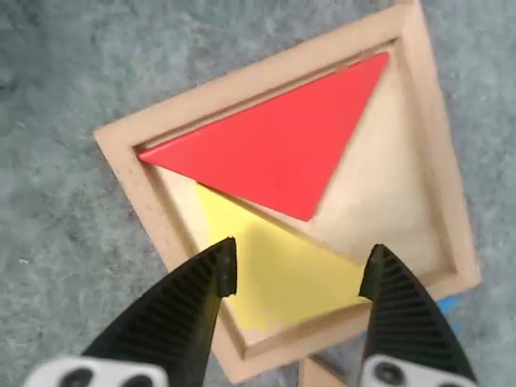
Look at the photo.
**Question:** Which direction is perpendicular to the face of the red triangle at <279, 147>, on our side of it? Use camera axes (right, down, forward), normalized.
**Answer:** (0.13, 0.31, -0.94)

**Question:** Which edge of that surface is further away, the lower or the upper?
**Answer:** Lower.

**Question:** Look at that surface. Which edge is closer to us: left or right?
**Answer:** Left.

